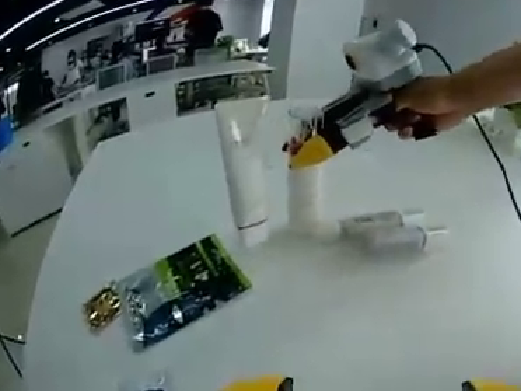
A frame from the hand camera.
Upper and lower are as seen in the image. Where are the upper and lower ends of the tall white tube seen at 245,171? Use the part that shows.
240,99 and 255,244

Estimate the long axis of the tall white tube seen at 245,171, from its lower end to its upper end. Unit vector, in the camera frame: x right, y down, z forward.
x=-0.11, y=-0.87, z=-0.48

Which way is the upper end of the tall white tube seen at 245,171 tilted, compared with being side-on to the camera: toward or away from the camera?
Toward.

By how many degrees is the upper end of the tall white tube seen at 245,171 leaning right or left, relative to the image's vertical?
Left by 6 degrees.

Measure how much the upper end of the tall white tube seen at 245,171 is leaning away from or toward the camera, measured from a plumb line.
Away by 2 degrees.

